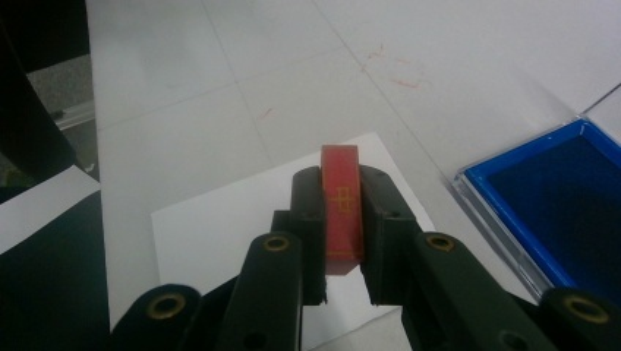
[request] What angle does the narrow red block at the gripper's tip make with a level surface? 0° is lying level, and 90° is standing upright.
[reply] 2 deg
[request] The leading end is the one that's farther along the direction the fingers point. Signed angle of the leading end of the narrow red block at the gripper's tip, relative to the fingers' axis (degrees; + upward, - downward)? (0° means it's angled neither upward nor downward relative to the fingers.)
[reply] 44
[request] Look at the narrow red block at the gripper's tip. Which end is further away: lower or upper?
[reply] the upper end
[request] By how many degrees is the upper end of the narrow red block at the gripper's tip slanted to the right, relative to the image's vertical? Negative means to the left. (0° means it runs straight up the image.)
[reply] -2
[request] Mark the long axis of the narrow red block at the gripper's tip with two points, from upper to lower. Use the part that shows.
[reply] (341, 145) and (344, 274)
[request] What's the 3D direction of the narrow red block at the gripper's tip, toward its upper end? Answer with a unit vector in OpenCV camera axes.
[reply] [0.02, -0.88, 0.48]
